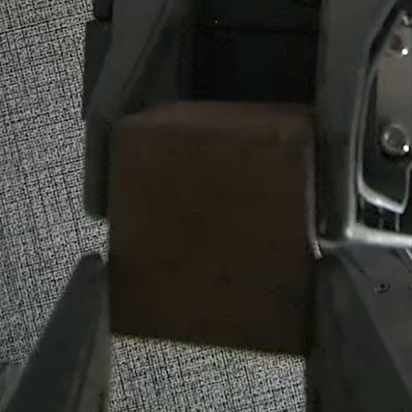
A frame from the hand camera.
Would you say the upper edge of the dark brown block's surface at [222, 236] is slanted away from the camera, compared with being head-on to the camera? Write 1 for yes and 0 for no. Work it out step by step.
Normal (right, down, forward): (-0.15, 0.29, -0.95)
Result: 0
